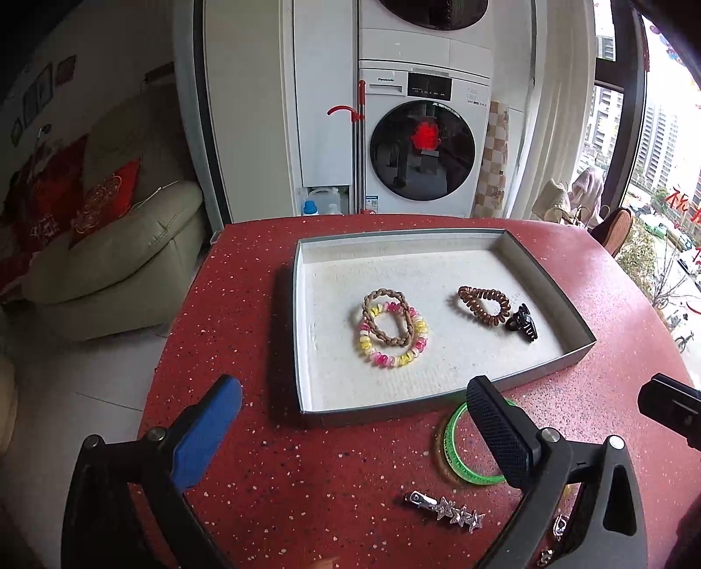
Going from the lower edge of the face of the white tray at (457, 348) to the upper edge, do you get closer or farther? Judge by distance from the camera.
Farther
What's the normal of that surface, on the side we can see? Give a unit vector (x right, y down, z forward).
(-0.02, -0.75, -0.66)
